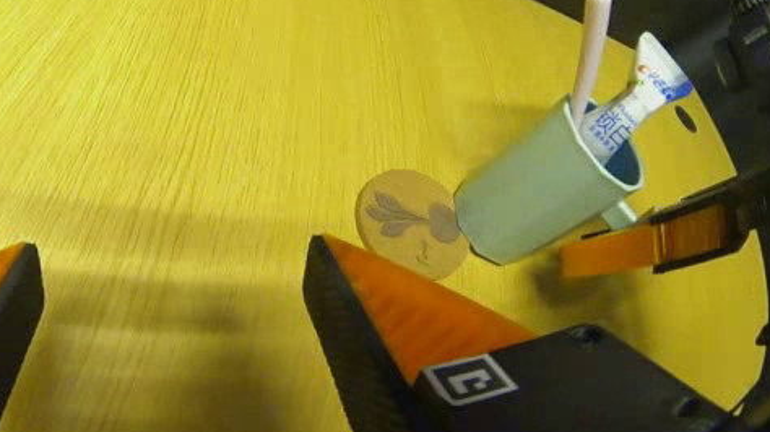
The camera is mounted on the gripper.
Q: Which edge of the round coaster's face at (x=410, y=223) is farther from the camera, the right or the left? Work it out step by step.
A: Normal (right, down, forward): [0.55, -0.42, -0.72]
Result: Right.
